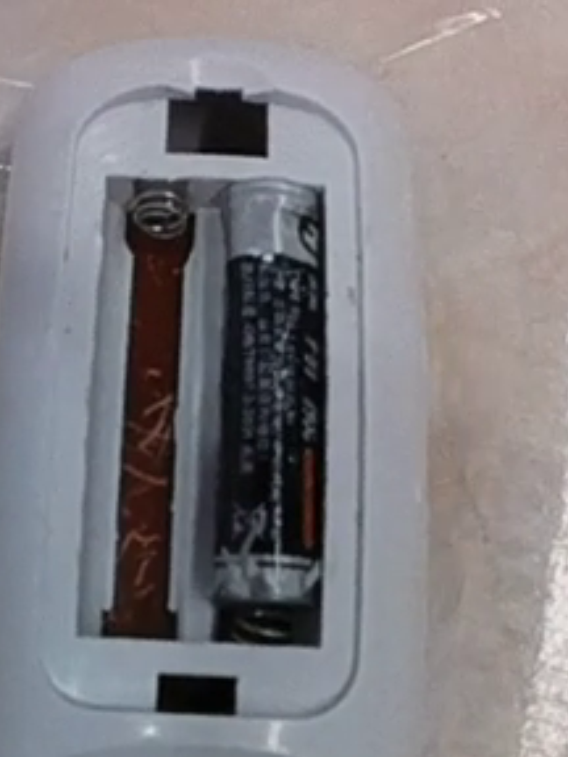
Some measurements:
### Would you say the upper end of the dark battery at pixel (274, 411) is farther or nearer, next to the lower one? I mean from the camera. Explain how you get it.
Ends: upper (275, 180); lower (267, 642)
Axis, lower to upper (right, down, forward): x=0.02, y=-0.94, z=0.35
Result: farther

